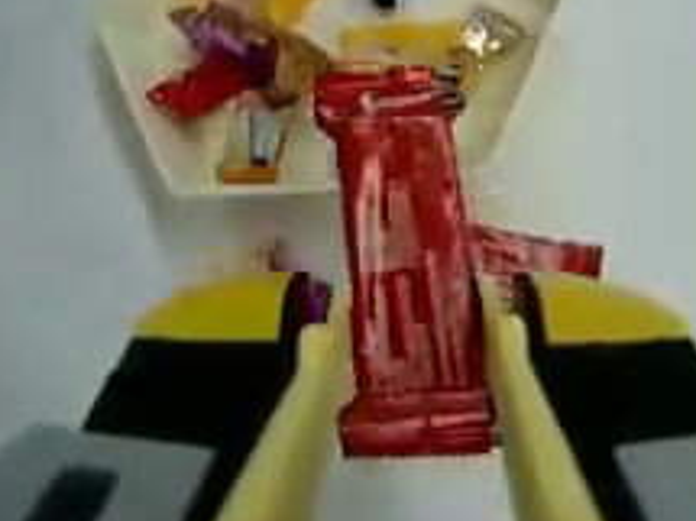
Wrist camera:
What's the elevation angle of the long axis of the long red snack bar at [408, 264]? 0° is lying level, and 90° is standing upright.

1 deg

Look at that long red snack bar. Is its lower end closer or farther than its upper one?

Closer

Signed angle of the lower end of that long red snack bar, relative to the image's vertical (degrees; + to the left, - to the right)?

-5

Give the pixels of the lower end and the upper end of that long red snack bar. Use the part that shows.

[426, 461] and [391, 63]

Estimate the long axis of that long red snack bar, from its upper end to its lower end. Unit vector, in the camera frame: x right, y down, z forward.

x=0.03, y=0.92, z=-0.38

